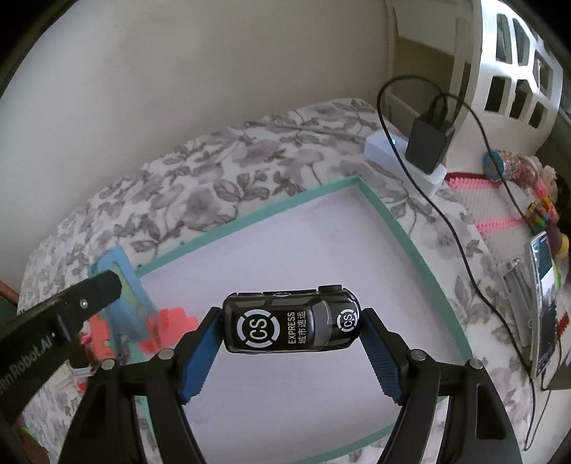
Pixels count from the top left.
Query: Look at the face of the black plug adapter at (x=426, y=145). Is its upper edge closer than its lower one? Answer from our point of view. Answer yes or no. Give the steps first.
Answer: Normal (right, down, forward): x=-0.72, y=0.65, z=-0.26
Result: yes
